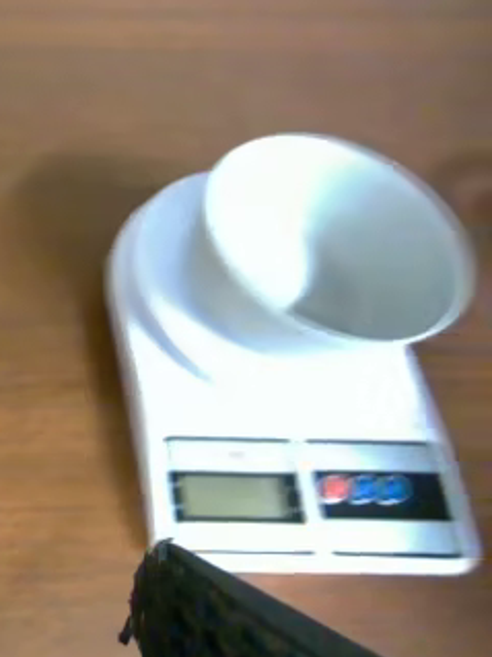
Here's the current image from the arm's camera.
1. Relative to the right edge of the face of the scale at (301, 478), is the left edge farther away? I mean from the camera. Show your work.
Normal (right, down, forward): x=0.53, y=-0.36, z=-0.77
Result: nope
